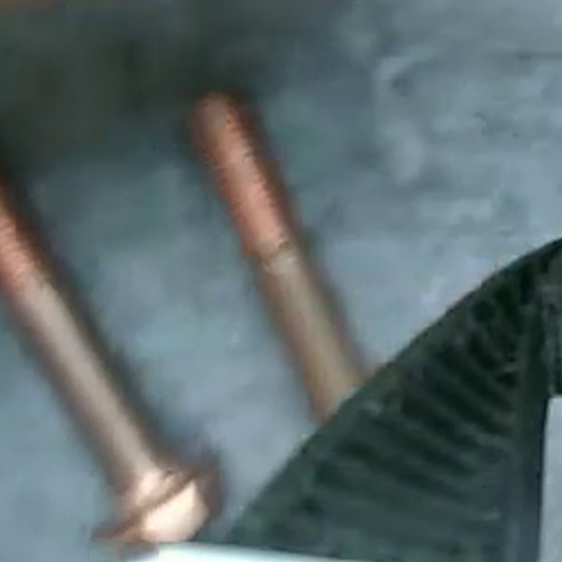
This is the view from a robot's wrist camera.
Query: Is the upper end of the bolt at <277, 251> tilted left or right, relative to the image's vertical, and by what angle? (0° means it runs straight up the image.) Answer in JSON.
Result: {"direction": "left", "degrees": 24}
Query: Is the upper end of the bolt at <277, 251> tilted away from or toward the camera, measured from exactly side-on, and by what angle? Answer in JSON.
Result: {"direction": "away", "degrees": 4}
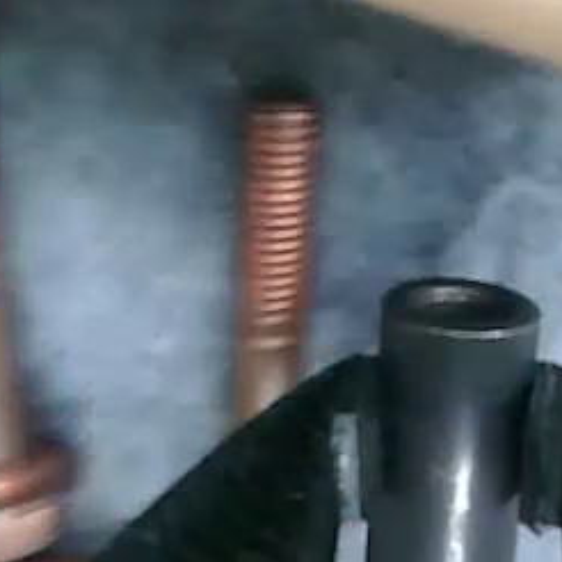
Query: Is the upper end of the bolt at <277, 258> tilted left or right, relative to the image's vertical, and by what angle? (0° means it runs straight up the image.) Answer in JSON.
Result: {"direction": "right", "degrees": 5}
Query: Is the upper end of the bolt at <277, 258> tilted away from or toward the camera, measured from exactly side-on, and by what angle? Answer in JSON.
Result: {"direction": "toward", "degrees": 19}
